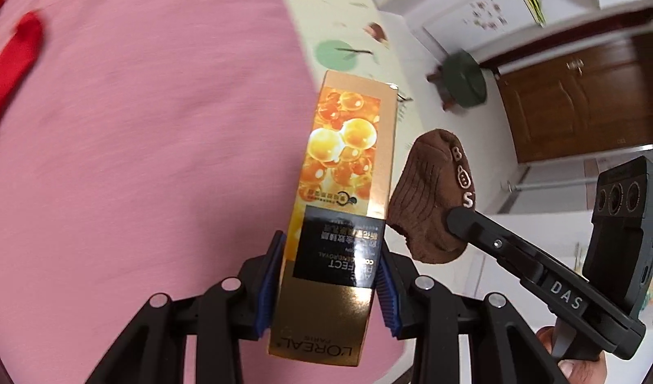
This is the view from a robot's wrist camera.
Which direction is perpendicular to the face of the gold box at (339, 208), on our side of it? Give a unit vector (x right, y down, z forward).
[0.04, -0.20, -0.98]
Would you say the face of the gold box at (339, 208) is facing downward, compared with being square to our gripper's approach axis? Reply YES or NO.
NO
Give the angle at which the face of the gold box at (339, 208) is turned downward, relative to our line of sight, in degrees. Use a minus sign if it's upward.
-8
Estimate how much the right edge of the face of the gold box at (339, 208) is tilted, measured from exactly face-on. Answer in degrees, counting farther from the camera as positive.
5
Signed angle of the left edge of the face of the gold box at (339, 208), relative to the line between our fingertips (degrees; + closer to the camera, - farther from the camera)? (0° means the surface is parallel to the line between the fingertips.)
2
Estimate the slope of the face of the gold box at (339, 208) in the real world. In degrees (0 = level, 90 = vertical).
28 degrees
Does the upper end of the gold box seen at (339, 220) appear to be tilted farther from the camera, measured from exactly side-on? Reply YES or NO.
YES
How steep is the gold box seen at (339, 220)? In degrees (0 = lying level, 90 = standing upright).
2 degrees
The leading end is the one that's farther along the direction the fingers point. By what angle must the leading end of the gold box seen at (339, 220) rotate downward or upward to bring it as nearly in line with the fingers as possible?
turn it 59 degrees down
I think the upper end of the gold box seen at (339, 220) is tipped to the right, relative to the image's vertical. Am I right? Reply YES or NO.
YES
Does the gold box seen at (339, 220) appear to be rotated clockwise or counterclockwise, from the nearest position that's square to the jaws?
CW
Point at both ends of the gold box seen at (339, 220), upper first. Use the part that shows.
(360, 74) and (313, 363)
